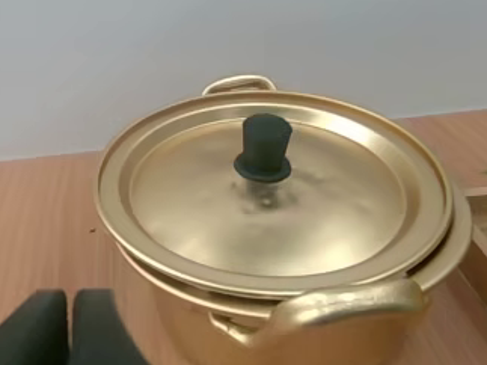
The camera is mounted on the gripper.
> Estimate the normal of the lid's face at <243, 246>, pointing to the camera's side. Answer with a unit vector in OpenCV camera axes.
(-0.02, -0.81, -0.59)
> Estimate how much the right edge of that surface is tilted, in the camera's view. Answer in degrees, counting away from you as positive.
-1
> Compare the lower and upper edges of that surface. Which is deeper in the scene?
upper
